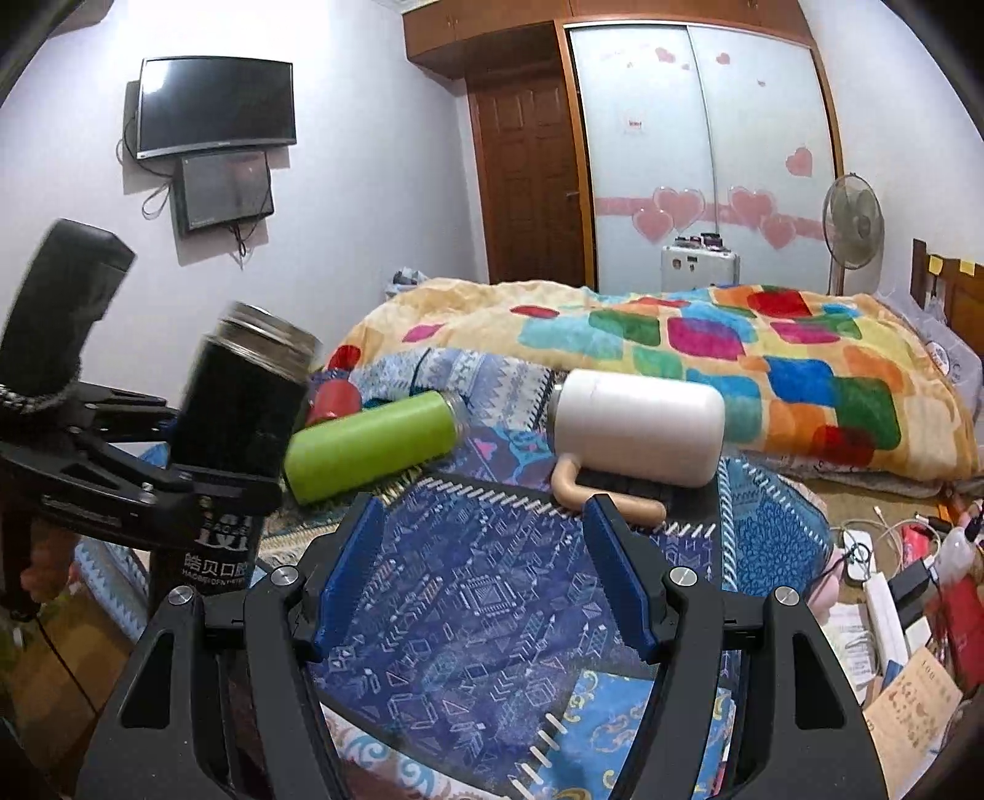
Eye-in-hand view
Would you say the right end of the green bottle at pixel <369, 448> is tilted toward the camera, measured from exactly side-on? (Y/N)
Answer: N
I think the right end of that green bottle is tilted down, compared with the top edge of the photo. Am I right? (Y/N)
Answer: N
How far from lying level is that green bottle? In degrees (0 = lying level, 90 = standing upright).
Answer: 0 deg.
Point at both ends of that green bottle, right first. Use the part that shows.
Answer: <455, 417> and <284, 479>
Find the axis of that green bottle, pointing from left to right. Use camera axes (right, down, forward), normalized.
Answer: (0.82, -0.29, 0.49)
